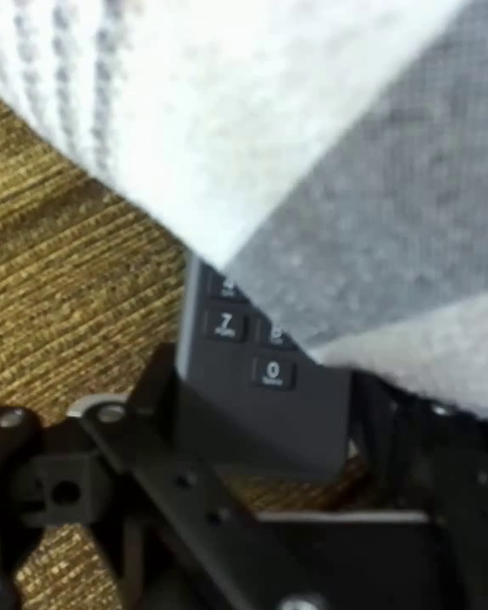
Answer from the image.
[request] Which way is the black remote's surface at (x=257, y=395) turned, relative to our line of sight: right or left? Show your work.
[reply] Normal (right, down, forward): x=0.15, y=-0.06, z=-0.99
Result: right
